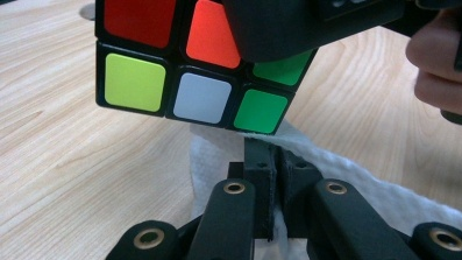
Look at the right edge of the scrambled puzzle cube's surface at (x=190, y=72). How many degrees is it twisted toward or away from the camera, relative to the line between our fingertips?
10° away
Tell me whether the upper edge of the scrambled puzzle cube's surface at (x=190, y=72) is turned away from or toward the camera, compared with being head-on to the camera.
Toward
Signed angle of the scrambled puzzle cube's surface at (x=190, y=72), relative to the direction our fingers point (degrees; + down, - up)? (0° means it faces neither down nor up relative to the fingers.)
23
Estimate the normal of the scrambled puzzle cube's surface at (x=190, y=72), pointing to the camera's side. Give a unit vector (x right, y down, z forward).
[0.12, 0.60, -0.79]
